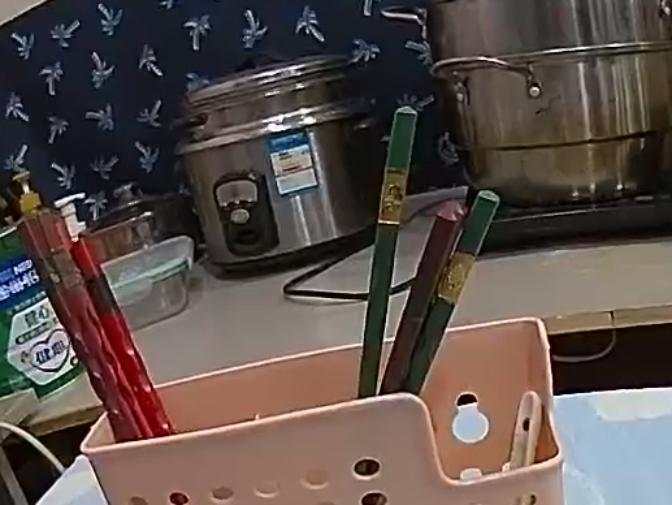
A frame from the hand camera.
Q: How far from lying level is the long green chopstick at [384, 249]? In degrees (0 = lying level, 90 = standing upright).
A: 72 deg
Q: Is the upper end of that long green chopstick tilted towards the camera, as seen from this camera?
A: yes
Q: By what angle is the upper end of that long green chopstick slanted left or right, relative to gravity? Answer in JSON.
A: {"direction": "right", "degrees": 17}
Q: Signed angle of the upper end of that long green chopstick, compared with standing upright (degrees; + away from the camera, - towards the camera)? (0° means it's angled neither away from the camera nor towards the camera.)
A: -1
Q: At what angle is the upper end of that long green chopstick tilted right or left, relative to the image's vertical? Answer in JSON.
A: {"direction": "right", "degrees": 8}
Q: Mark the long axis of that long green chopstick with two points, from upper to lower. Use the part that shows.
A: [406, 104] and [366, 396]
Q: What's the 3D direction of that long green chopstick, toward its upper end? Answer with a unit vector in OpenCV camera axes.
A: x=0.09, y=-0.96, z=-0.27
